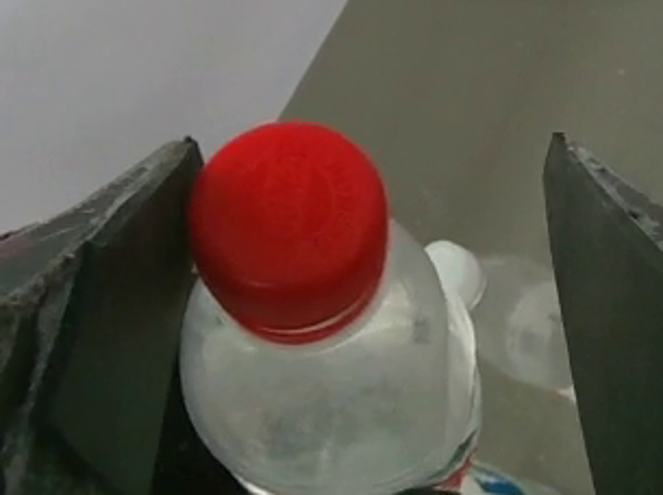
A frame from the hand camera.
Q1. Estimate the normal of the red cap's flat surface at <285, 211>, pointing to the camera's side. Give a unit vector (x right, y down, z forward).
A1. [-0.01, -0.28, -0.96]

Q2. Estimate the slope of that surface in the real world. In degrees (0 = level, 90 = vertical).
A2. 40°.

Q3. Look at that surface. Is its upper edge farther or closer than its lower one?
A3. Farther.

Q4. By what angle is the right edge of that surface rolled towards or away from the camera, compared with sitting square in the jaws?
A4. Away by 2°.

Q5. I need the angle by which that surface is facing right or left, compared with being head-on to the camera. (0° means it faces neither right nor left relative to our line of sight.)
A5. Left by 3°.

